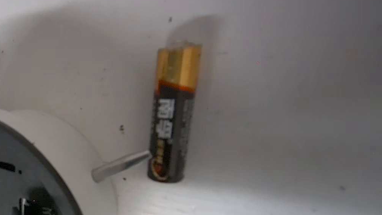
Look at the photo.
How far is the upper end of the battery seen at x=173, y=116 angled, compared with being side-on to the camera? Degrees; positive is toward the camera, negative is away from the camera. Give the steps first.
Ends: upper x=182, y=42; lower x=164, y=182
Axis, lower to upper (right, down, forward): x=0.07, y=-0.99, z=-0.12
Result: 9
